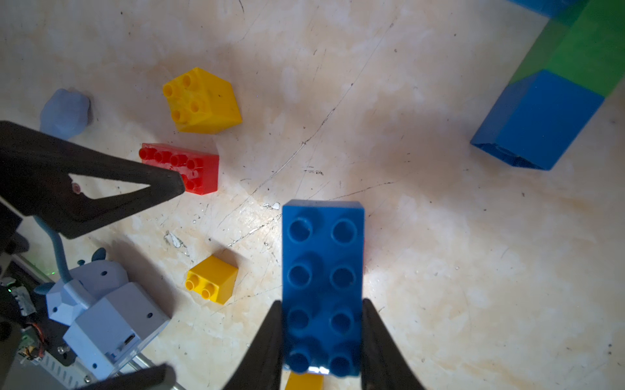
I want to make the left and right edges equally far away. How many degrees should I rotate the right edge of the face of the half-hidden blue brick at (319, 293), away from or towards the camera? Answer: Turn it away from the camera by 4 degrees.
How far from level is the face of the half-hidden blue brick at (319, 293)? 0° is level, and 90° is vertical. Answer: 11 degrees.
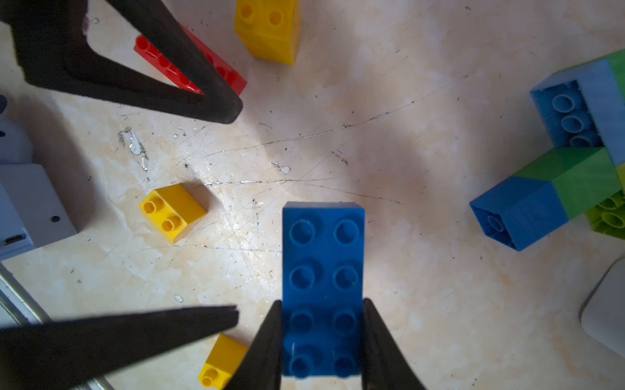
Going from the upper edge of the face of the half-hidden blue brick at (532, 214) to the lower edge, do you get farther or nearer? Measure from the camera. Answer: Farther.
